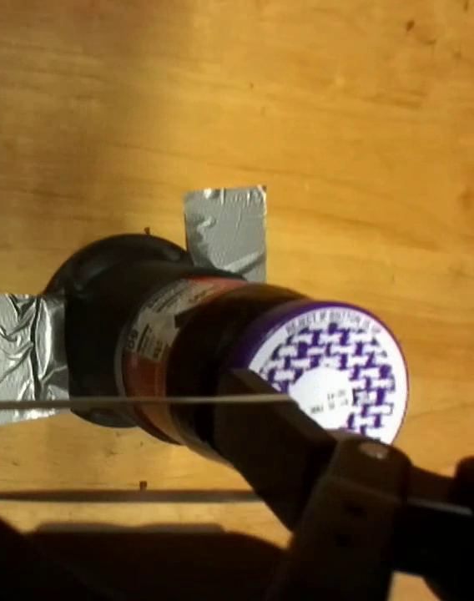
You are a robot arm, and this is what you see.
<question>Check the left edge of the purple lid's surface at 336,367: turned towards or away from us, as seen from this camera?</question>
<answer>towards</answer>
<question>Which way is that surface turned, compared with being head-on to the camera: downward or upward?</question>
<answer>down</answer>
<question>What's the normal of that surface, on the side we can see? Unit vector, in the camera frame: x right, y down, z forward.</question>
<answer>x=0.58, y=0.16, z=-0.80</answer>
